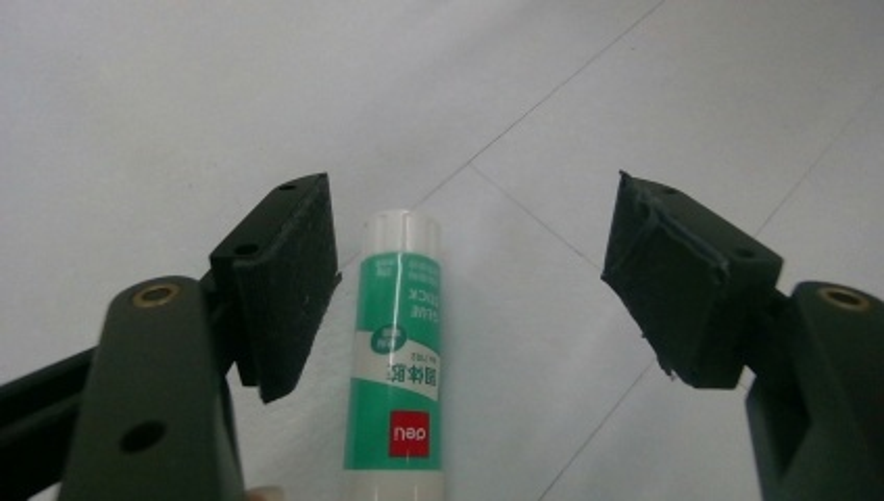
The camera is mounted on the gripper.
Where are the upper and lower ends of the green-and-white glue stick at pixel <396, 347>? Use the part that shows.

<398, 211> and <393, 500>

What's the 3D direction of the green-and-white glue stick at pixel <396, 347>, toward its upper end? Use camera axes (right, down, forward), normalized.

x=-0.03, y=-0.90, z=0.44

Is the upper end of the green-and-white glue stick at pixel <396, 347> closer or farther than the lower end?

farther

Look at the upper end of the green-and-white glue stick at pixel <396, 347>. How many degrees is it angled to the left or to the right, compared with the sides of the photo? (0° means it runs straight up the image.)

right by 1 degree

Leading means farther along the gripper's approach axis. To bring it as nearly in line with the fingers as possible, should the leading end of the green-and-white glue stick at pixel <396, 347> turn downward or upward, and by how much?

turn it down by 46 degrees

